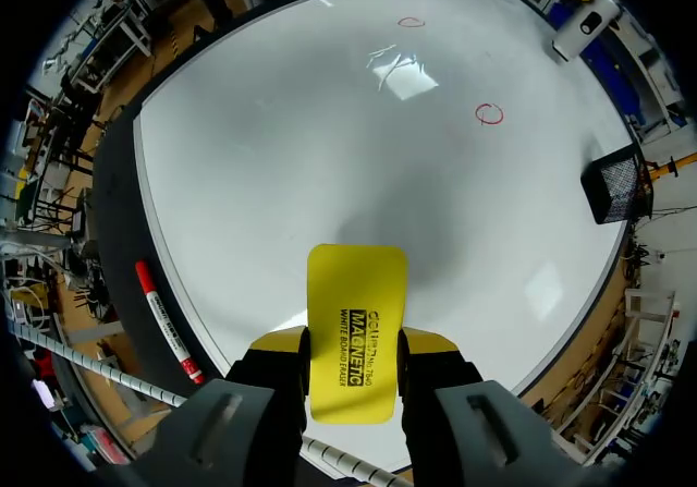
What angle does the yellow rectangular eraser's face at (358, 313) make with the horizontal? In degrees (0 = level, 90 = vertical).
4 degrees
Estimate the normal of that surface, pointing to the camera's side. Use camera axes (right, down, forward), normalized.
x=-0.01, y=-0.11, z=-0.99
